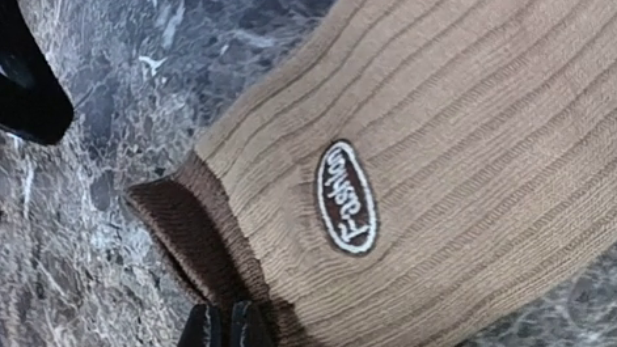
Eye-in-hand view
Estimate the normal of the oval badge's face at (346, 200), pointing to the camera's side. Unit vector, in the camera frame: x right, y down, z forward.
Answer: x=-0.56, y=-0.15, z=-0.82
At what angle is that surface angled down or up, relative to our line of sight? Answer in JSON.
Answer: {"direction": "up", "degrees": 6}
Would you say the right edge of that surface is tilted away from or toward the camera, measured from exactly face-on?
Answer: Toward
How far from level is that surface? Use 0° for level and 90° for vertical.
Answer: 0 degrees
